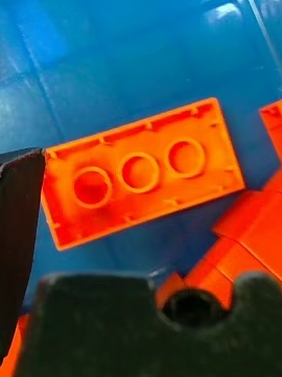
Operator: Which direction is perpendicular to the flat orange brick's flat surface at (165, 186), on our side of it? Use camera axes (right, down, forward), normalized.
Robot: [0.05, -0.15, -0.99]
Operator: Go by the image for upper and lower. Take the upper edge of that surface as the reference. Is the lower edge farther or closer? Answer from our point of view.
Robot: Closer.
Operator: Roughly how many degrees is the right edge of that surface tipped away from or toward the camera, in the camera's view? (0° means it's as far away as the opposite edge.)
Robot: Away by 6 deg.
